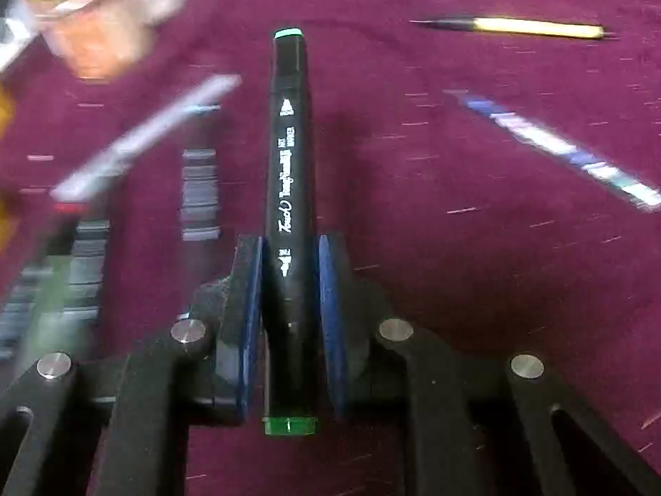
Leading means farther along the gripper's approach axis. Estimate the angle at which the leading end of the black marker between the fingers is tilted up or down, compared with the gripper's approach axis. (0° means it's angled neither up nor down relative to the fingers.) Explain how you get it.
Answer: Ends: upper column 288, row 28; lower column 291, row 435
Axis, lower to upper (right, down, forward): (-0.05, -0.92, 0.40)
Fingers: (-0.10, -0.49, 0.86)
Result: up by 37°
